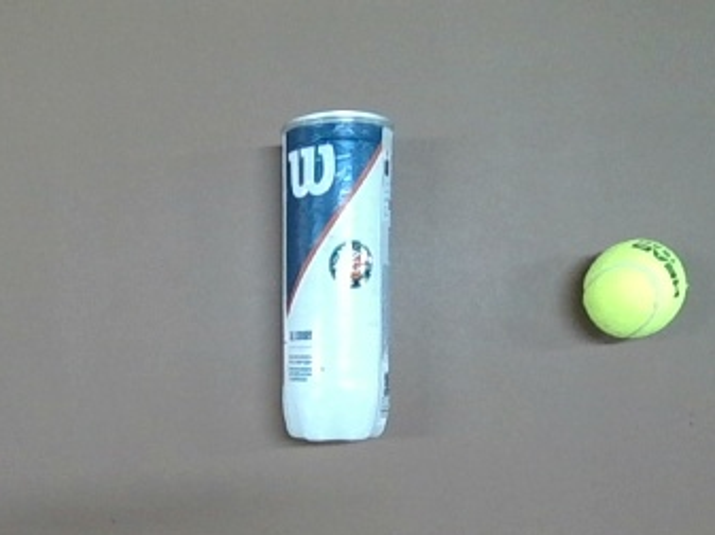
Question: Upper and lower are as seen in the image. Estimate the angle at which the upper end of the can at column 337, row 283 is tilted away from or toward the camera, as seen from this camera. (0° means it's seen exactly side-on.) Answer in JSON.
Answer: {"direction": "away", "degrees": 6}

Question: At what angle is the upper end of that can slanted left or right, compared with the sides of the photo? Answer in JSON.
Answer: {"direction": "none", "degrees": 0}

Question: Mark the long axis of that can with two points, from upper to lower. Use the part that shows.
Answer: column 337, row 111 and column 336, row 440

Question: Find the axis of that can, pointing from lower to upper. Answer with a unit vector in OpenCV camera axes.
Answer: x=-0.01, y=-0.99, z=0.12

